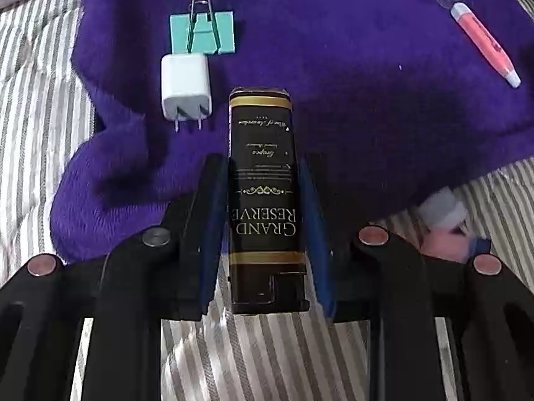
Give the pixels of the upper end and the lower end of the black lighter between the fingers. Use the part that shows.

column 259, row 87 and column 269, row 314

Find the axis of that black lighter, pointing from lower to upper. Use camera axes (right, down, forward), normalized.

(-0.04, -0.94, 0.35)

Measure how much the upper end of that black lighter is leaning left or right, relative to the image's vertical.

Left by 2 deg

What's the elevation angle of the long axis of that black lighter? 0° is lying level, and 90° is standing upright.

3 deg

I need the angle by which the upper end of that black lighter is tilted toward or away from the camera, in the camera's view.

Away by 22 deg

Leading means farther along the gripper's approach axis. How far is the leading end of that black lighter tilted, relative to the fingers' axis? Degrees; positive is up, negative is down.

34

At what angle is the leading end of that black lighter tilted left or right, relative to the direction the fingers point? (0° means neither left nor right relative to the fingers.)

Left by 2 deg

